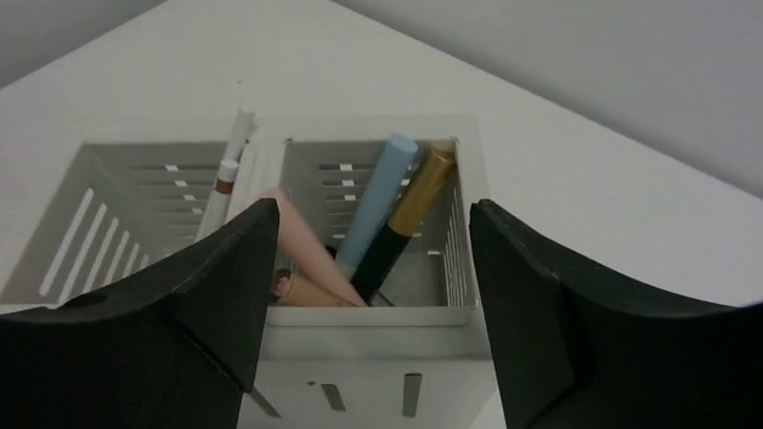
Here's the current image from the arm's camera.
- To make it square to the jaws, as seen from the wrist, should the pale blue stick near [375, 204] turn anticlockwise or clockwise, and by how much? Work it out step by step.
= Ends: upper [407, 137]; lower [341, 274]
Axis, lower to upper (right, down, forward): x=0.40, y=-0.80, z=-0.44
Fingers: x=-0.01, y=-0.84, z=0.54
Result: turn it 26 deg anticlockwise
